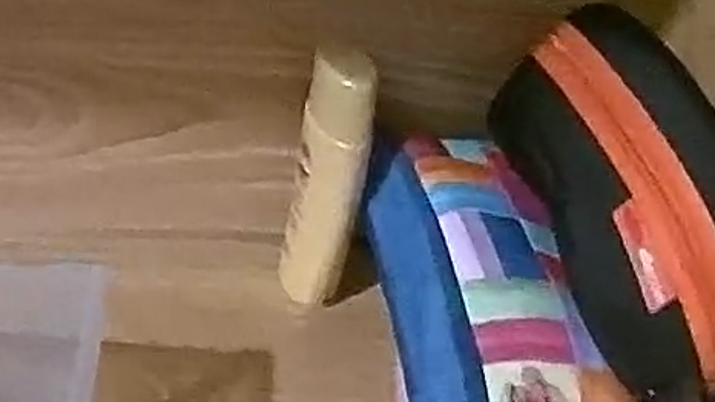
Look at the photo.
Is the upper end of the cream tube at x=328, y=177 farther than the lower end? no
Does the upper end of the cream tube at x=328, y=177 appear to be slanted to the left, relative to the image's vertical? no
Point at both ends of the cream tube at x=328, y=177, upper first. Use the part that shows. x=349, y=48 and x=299, y=305
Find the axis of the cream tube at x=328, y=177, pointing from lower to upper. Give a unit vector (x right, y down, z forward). (0.20, -0.83, -0.53)
